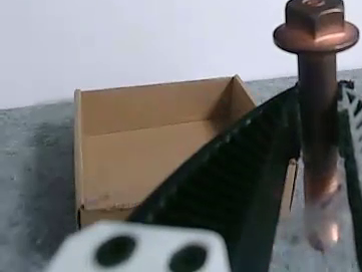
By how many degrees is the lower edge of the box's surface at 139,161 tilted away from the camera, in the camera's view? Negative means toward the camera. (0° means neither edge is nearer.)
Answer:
-52
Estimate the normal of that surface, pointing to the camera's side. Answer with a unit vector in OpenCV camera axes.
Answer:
x=0.01, y=-0.82, z=-0.58
